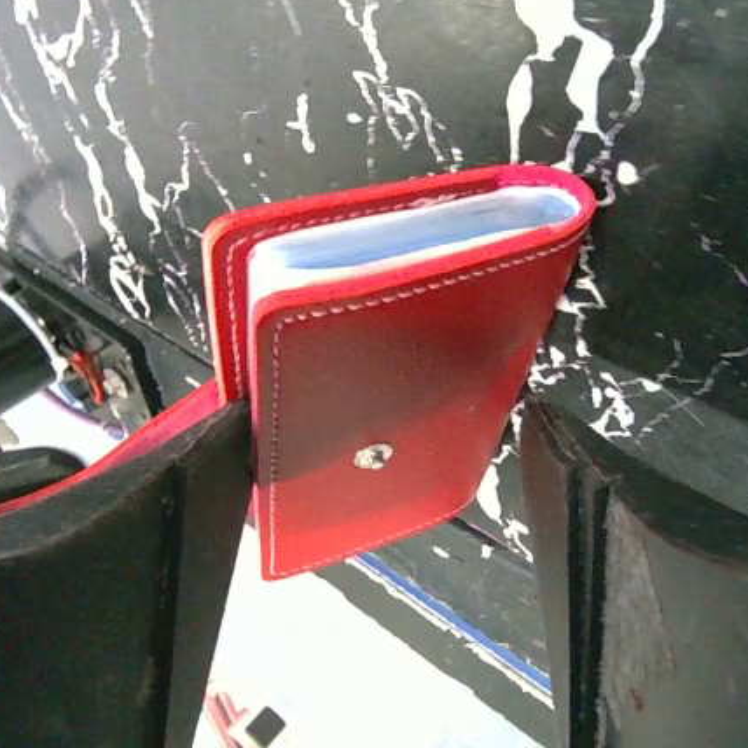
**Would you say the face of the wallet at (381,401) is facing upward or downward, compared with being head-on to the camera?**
Down.

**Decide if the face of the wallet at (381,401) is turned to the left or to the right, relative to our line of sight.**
Right.

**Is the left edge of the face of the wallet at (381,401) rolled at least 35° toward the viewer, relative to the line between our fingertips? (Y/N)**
N

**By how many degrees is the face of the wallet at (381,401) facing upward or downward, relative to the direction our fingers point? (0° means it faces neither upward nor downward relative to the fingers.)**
0°.

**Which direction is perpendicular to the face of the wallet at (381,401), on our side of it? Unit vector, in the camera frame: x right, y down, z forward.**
(0.41, 0.73, -0.55)

